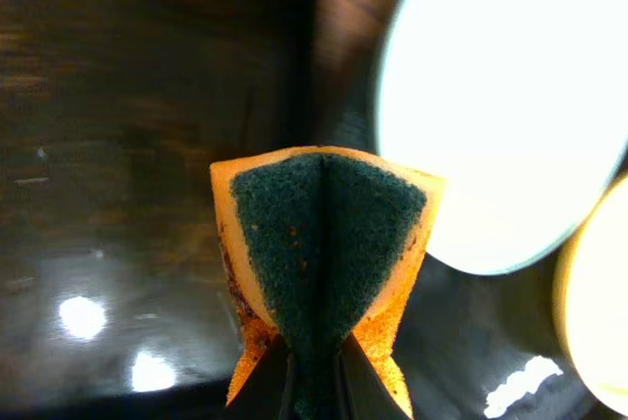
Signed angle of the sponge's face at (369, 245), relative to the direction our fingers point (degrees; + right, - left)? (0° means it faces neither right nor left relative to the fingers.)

4

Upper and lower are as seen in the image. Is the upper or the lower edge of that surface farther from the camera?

upper

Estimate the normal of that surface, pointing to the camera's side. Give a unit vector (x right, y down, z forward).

(0.06, -0.23, -0.97)

